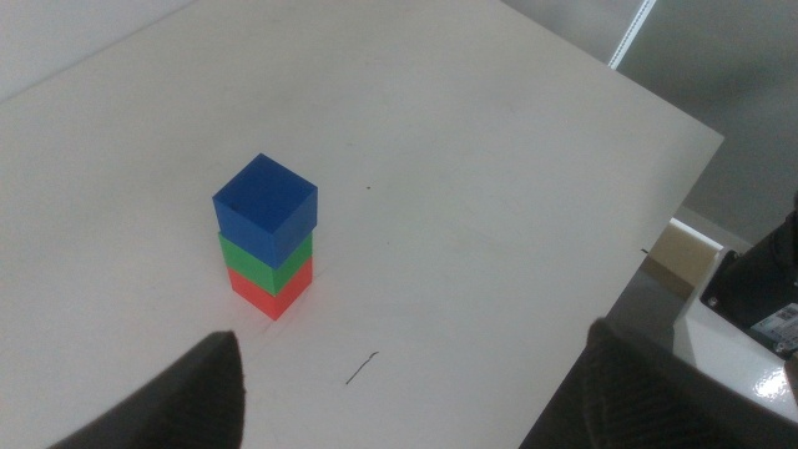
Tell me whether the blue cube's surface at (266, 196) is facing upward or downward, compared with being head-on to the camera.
Up.
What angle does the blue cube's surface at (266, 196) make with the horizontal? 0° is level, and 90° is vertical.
2 degrees.
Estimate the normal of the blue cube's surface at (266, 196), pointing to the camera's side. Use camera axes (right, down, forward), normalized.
[0.09, -0.53, -0.85]
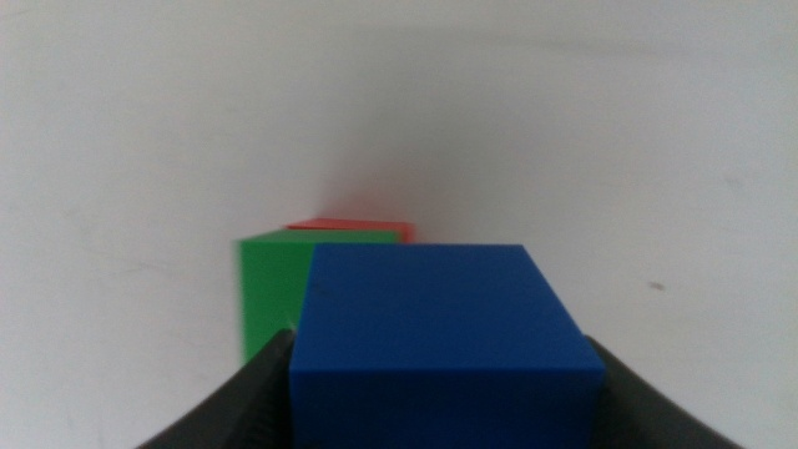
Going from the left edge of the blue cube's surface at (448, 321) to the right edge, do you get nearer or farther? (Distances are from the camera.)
Farther.
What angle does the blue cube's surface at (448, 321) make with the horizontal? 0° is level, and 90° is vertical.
76 degrees.
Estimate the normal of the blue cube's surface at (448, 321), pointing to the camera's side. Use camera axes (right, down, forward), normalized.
[0.09, -0.96, -0.28]
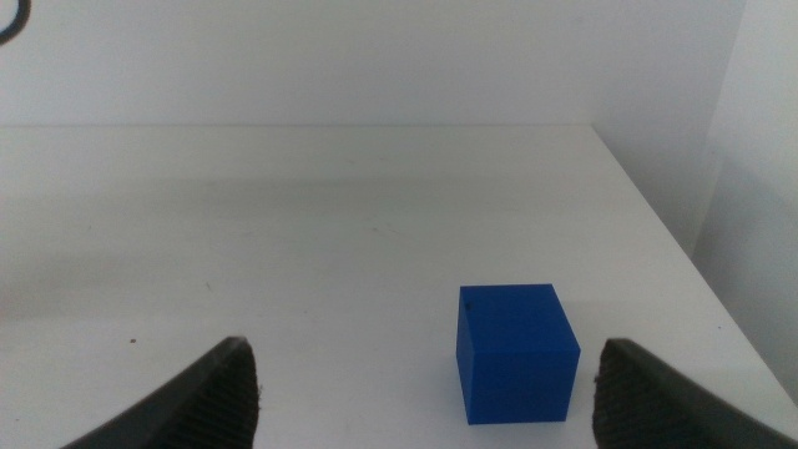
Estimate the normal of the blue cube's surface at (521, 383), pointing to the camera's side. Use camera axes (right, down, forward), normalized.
[0.04, 0.54, -0.84]
